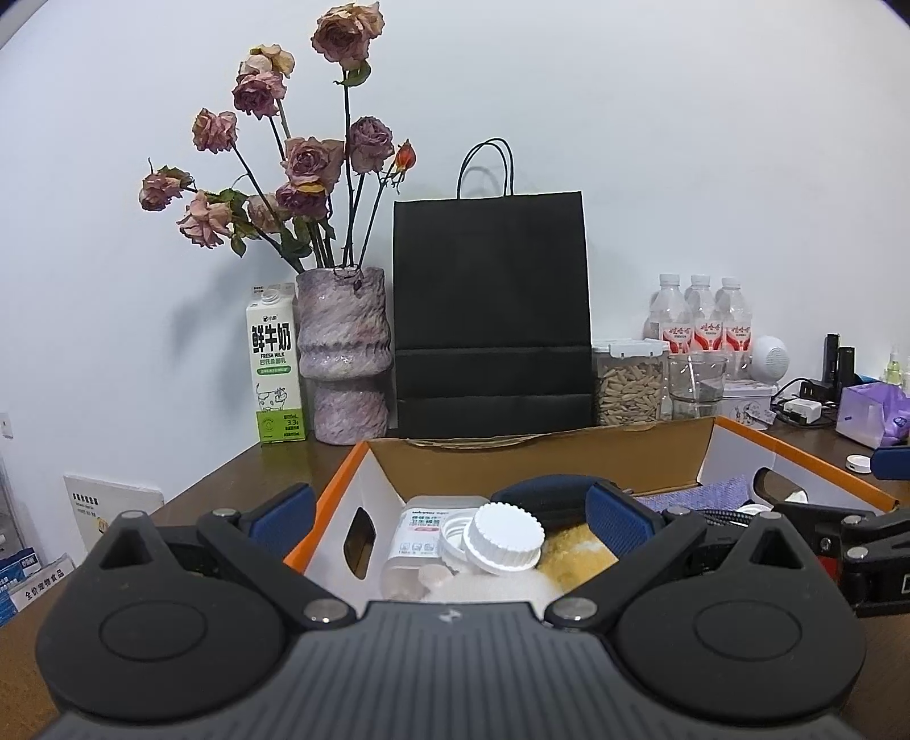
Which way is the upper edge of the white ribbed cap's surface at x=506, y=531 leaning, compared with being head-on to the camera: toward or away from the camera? Away from the camera.
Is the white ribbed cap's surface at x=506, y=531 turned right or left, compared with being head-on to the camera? Right.
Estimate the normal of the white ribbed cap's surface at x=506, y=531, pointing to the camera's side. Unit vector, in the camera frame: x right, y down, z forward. (0.26, -0.88, -0.39)
